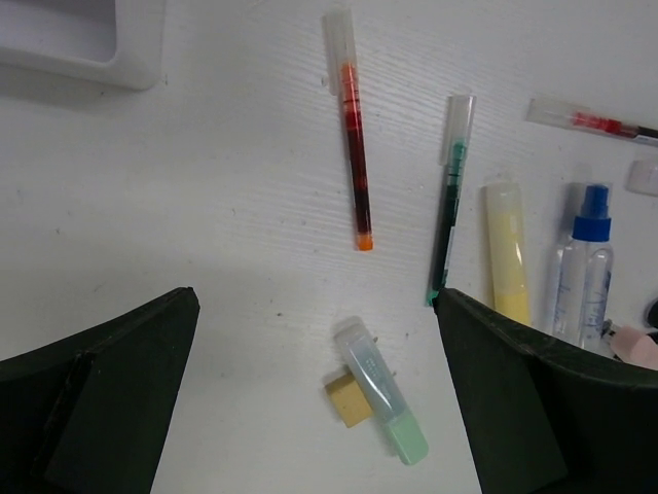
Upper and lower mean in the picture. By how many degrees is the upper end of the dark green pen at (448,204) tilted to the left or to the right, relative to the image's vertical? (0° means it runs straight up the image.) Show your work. Ends: upper (462,94); lower (435,306)
Result: 7 degrees to the right.
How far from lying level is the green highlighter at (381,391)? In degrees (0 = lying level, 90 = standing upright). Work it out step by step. Ends: upper (348,327); lower (417,461)
Axis, lower to upper (right, down, forward): [-0.44, -0.87, -0.21]
Up: [0.20, 0.22, -0.95]
Result: 5 degrees.
